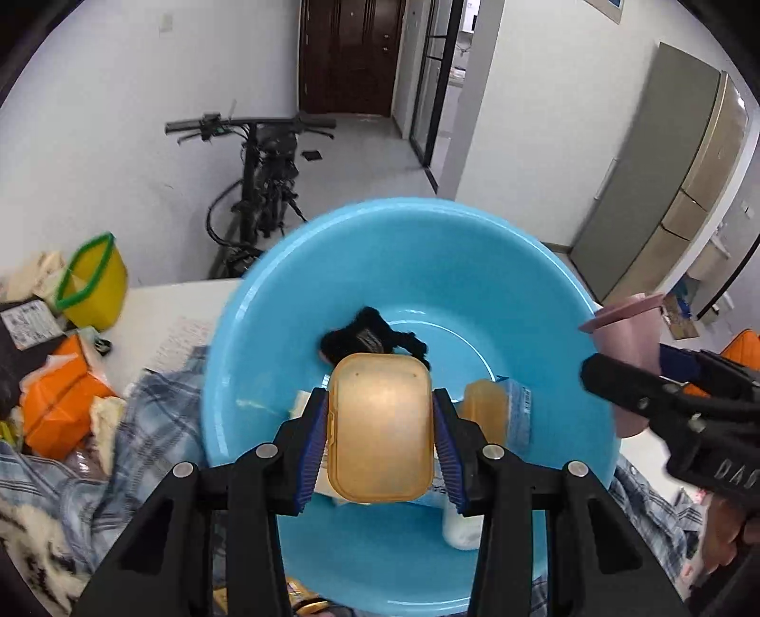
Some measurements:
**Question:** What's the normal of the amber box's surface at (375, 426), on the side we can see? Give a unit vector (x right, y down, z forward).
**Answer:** x=0.15, y=-0.39, z=-0.91

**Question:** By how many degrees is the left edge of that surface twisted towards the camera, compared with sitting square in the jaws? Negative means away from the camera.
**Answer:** 7

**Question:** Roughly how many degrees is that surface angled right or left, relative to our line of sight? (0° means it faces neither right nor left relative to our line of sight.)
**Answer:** right by 7°

